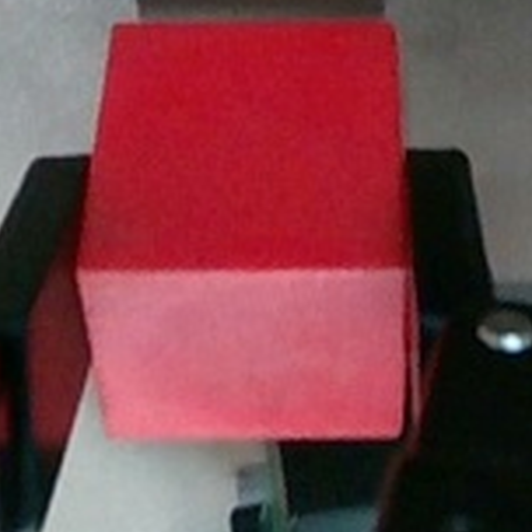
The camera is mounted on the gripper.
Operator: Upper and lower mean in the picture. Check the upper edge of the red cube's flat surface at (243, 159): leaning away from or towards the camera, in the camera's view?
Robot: away
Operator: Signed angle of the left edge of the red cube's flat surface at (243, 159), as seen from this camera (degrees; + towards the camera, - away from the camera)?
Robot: -5
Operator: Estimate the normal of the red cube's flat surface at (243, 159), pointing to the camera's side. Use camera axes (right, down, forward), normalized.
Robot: x=-0.06, y=-0.51, z=-0.86
